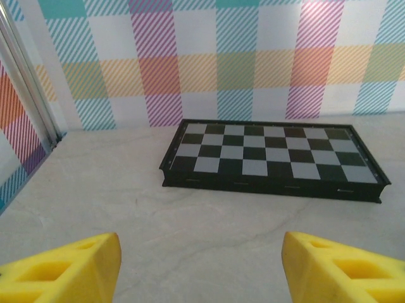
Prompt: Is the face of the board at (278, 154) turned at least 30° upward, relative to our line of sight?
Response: Yep

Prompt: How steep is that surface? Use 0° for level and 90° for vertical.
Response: 1°

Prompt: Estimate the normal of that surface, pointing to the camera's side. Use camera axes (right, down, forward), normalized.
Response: (-0.05, -0.82, -0.58)

